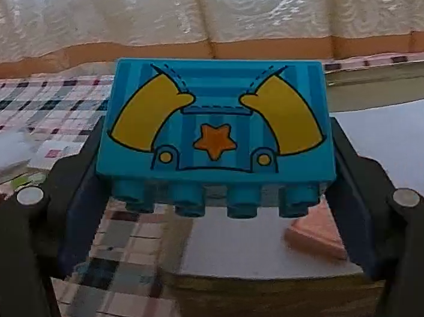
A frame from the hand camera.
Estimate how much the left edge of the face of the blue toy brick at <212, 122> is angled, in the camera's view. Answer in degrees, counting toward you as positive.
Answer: -2
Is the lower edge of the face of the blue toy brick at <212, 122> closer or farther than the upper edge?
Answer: Closer.
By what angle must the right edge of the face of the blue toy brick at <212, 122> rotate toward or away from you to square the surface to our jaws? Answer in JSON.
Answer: {"turn": "away", "degrees": 2}
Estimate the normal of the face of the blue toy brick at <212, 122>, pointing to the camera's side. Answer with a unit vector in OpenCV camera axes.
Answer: x=-0.04, y=-0.34, z=-0.94
